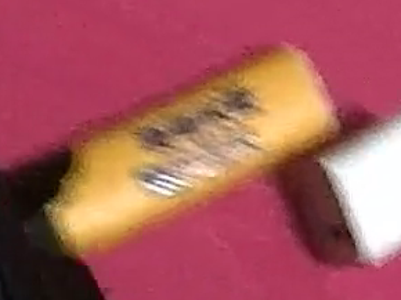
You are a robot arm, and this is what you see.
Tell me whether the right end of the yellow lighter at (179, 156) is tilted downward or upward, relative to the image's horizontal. up
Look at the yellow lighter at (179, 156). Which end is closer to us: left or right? left
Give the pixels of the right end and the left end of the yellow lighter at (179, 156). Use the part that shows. (320, 78) and (33, 226)
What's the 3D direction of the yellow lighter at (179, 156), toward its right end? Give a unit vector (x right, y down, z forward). [0.87, -0.43, 0.26]
